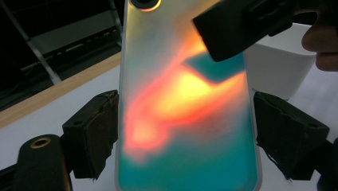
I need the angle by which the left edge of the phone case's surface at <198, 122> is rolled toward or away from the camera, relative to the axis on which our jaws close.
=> 3 degrees away.
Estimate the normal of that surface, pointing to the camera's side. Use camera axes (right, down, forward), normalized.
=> [-0.04, -0.19, -0.98]
